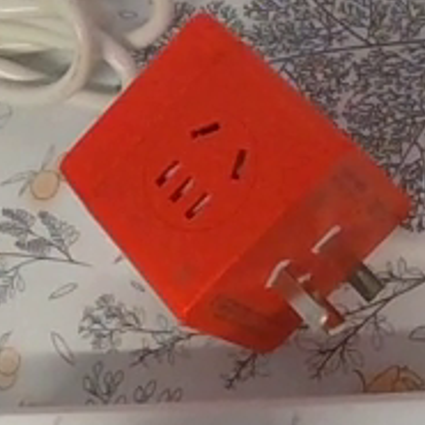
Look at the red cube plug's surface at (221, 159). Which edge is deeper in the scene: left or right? The left edge
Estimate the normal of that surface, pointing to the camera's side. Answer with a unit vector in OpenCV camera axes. (-0.42, -0.26, -0.87)
